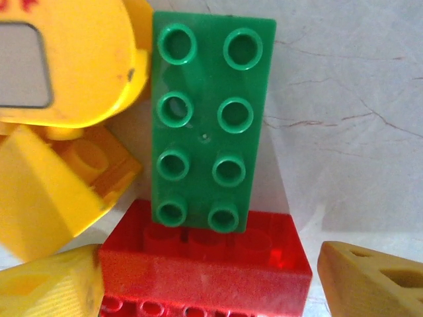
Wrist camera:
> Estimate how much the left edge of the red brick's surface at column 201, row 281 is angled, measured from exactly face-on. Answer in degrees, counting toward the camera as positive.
-7
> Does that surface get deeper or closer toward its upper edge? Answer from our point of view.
Closer.
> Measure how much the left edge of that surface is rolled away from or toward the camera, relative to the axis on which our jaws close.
Away by 4 degrees.
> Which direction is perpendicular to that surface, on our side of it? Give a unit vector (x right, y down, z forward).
x=-0.06, y=0.25, z=-0.97
